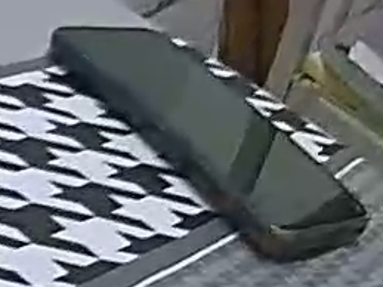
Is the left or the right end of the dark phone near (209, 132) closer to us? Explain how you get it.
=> Ends: right (341, 260); left (66, 13)
Axis, left to right (right, down, forward): [0.64, 0.54, -0.54]
Result: The right end
